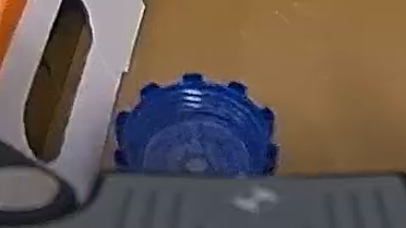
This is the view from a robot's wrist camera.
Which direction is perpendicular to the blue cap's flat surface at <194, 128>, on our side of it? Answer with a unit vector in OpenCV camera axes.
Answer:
[-0.05, -0.56, -0.83]
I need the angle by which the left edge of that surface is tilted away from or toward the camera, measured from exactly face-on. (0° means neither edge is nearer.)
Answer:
4 deg away
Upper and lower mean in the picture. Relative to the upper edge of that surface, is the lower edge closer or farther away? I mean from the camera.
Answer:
closer
